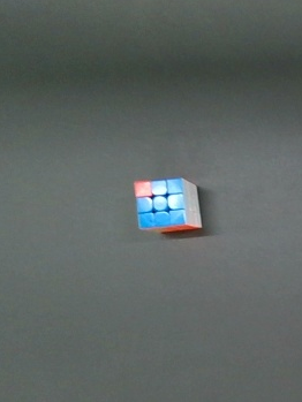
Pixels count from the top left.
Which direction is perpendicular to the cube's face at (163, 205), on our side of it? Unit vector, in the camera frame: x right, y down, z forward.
[-0.39, -0.12, -0.91]
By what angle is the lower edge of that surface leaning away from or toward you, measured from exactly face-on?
toward me by 7°
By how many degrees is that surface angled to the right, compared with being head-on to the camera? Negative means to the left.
-22
